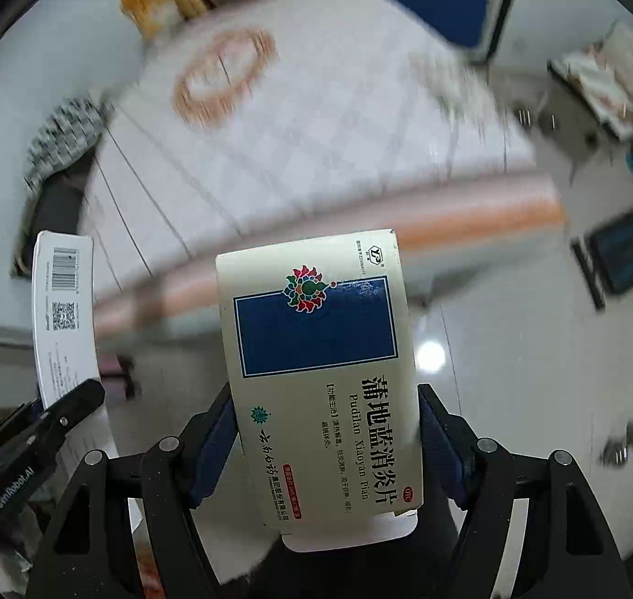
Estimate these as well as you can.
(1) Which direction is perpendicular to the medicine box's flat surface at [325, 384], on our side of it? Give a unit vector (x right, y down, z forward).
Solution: [-0.03, -0.13, -0.99]
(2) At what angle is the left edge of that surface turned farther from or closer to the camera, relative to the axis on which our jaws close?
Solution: 0°
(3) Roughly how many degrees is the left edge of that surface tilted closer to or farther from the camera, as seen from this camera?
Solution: 0°
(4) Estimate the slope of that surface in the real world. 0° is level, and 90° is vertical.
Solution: 14°
